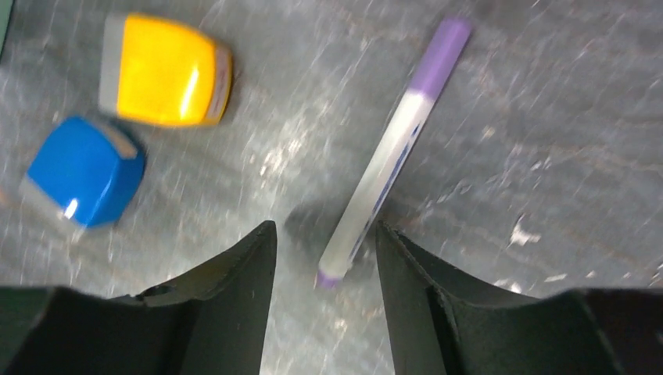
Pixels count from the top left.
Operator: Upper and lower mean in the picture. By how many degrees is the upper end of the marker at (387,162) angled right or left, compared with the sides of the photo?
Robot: 27° right
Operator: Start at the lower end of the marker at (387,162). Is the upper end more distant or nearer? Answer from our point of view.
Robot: Nearer
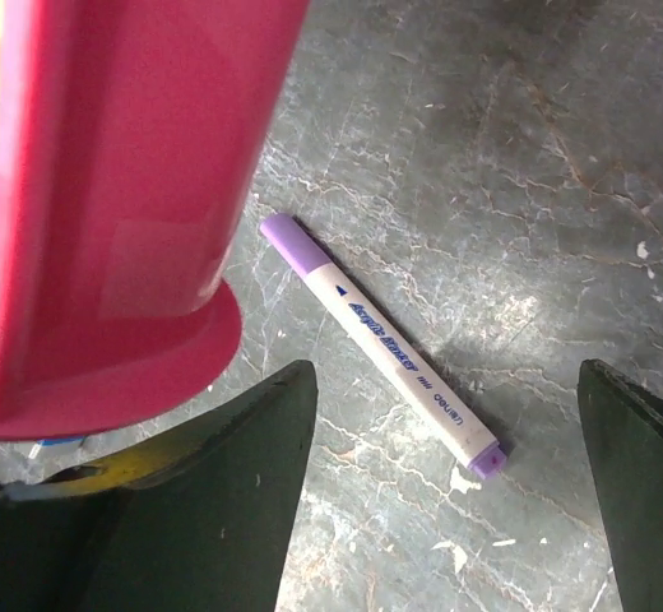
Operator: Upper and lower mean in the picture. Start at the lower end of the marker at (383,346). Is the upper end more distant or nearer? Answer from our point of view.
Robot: More distant
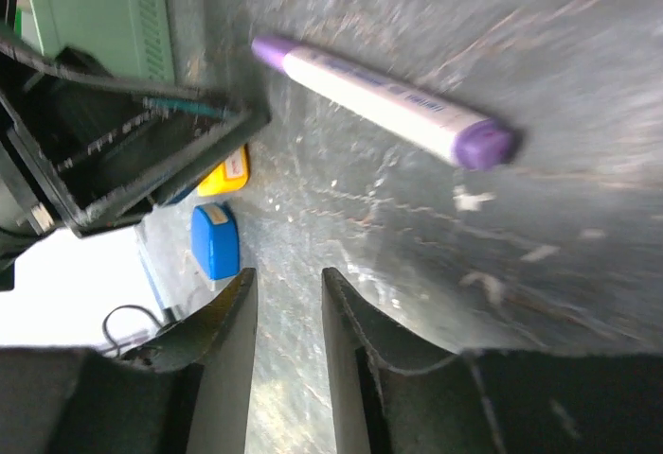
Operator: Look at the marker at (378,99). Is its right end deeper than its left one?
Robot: No
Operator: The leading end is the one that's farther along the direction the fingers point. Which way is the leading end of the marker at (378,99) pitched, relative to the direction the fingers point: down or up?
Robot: Down
